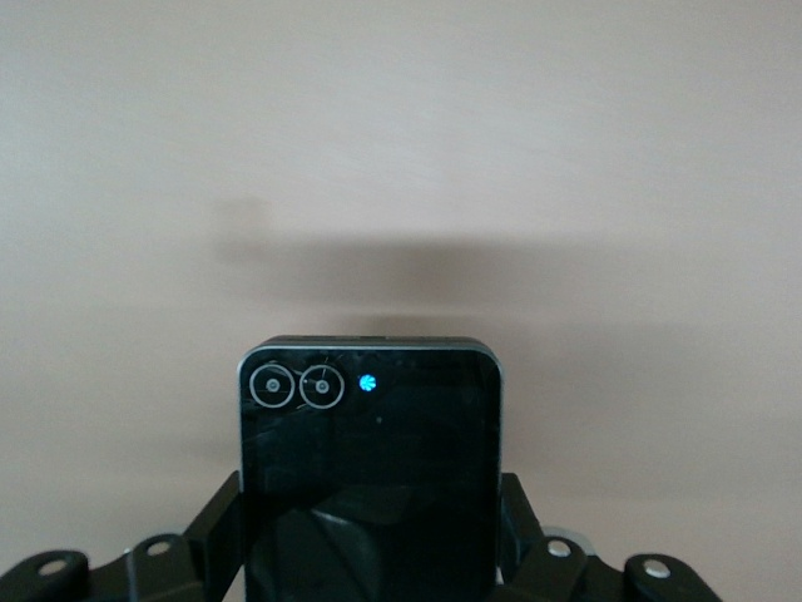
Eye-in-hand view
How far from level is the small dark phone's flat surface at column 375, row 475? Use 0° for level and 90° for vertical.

7°.

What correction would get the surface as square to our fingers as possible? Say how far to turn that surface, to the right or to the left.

Turn it to the left by 1°.

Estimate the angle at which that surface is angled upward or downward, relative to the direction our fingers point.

0°.

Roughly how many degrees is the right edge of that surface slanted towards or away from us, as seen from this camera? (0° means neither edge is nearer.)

Towards us by 3°.

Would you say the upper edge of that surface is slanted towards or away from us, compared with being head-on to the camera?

Towards us.

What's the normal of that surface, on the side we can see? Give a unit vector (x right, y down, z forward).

(0.00, 0.08, -1.00)

